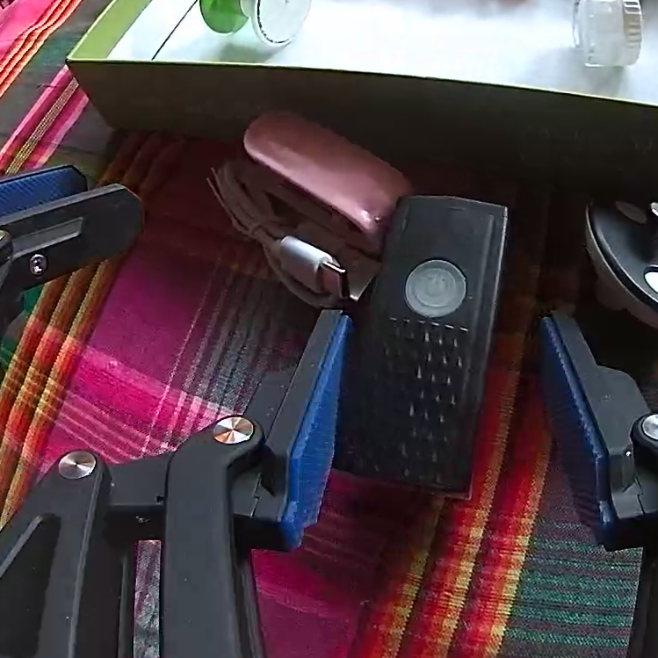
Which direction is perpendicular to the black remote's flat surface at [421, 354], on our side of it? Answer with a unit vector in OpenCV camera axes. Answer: [-0.25, -0.31, -0.91]
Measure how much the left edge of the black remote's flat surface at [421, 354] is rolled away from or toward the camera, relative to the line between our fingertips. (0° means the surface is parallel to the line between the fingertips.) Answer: away by 4 degrees
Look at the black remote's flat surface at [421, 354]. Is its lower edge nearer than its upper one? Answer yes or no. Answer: yes
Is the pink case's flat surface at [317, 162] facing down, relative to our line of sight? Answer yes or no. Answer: no
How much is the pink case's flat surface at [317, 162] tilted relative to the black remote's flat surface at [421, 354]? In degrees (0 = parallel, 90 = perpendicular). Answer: 8 degrees
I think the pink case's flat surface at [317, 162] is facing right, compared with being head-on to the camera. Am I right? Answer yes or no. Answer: no
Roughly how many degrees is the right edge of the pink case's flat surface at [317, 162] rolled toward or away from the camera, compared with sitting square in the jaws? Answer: away by 3 degrees
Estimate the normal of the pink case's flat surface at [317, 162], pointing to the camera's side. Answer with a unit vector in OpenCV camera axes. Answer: [-0.13, -0.29, -0.95]
